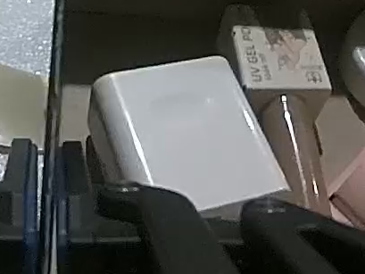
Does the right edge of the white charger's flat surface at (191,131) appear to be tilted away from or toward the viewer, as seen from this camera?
away from the viewer
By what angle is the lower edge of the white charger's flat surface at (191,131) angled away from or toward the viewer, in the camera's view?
toward the viewer by 36 deg
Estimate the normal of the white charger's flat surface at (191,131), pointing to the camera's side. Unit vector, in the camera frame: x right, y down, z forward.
(0.20, -0.57, -0.79)
